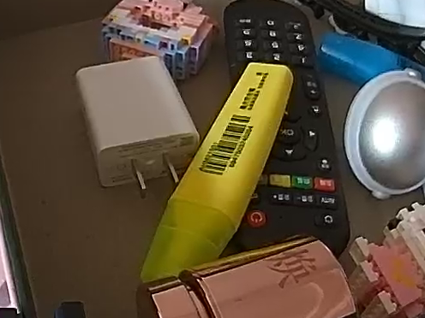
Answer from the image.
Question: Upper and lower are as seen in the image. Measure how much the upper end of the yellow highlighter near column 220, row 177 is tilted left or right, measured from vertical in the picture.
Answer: right by 27 degrees

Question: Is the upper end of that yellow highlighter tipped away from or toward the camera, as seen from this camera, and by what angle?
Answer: away by 32 degrees

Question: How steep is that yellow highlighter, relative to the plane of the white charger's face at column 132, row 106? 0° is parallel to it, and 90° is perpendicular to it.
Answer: 8 degrees

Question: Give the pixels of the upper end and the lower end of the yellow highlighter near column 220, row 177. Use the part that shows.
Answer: column 276, row 61 and column 158, row 291

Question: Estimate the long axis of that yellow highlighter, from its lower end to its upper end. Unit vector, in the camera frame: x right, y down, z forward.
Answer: [0.41, -0.75, 0.52]

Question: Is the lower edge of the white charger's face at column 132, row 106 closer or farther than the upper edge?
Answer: closer

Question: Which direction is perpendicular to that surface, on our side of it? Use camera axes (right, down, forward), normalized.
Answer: [0.09, -0.66, -0.75]

